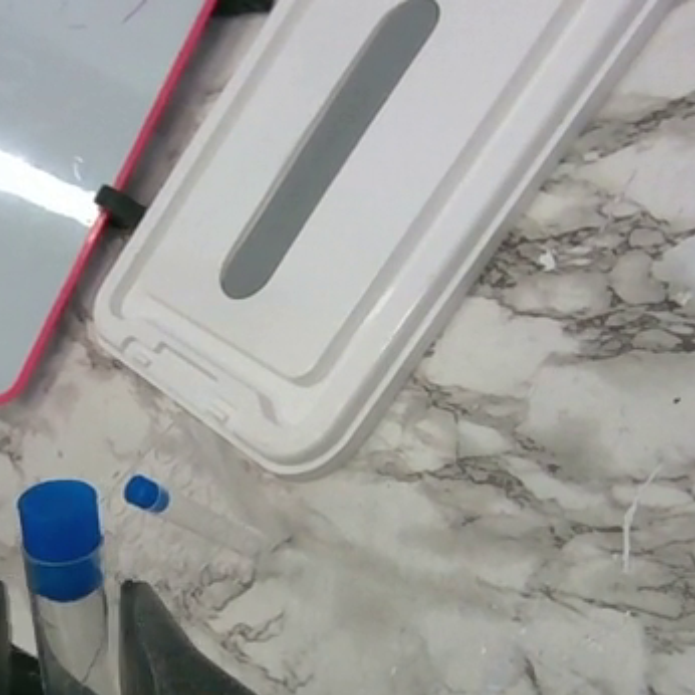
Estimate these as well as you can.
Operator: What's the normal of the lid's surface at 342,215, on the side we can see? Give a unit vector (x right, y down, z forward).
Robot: x=-0.49, y=-0.41, z=-0.77
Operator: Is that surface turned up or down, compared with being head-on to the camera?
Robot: up
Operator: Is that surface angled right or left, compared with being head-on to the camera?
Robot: left
